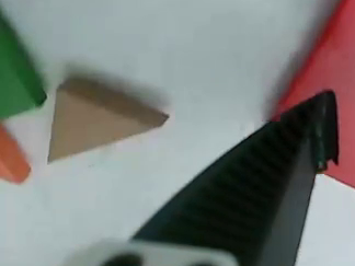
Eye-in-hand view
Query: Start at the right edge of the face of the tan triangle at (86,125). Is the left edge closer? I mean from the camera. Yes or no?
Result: no
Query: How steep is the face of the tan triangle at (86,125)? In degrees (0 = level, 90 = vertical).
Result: 2°
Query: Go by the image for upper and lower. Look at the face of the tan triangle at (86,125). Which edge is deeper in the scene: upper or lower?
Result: the lower edge
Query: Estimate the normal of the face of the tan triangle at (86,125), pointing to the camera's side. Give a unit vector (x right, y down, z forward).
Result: x=-0.37, y=0.60, z=-0.71
